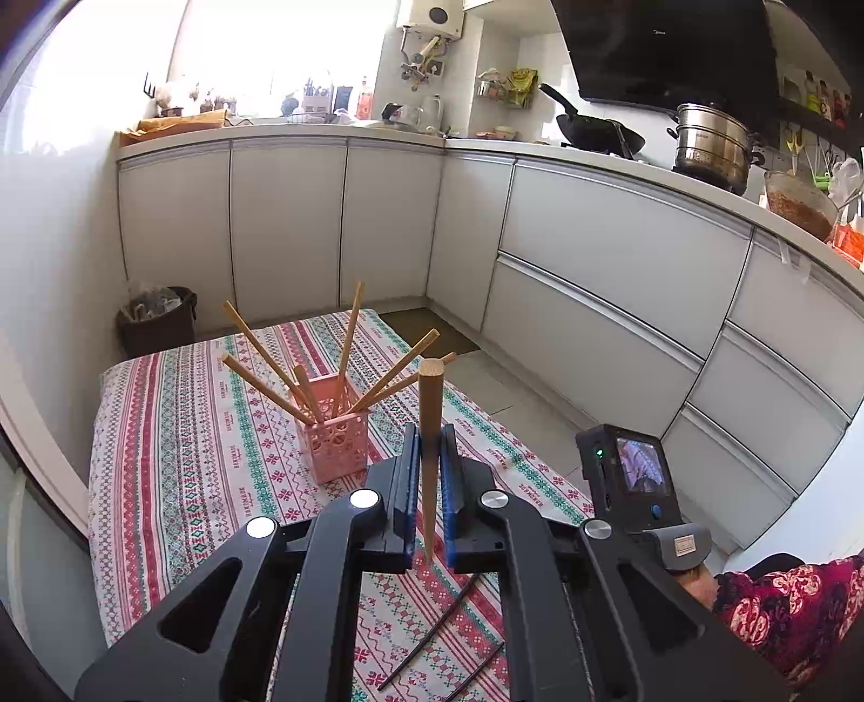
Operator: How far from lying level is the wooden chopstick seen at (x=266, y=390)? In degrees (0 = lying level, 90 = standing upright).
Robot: 58°
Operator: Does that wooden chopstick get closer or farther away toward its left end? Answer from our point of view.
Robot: Closer
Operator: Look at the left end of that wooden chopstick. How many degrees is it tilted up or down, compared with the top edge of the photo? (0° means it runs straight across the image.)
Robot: Up by 38°
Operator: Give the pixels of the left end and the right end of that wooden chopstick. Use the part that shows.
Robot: (x=222, y=355) and (x=311, y=424)
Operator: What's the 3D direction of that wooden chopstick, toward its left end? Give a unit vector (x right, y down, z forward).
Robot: [-0.19, -0.52, -0.83]
